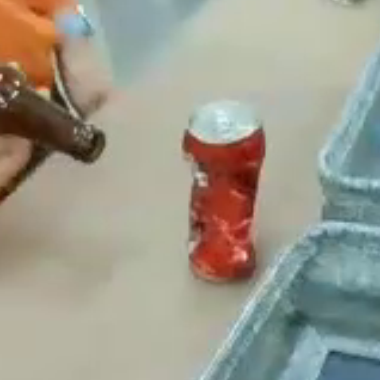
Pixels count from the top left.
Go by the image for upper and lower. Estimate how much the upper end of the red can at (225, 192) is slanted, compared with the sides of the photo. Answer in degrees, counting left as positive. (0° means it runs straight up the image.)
0
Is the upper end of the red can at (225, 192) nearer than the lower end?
yes
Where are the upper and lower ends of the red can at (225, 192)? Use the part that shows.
(225, 101) and (224, 283)
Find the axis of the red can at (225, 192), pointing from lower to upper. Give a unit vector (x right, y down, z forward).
x=-0.02, y=-0.83, z=-0.56
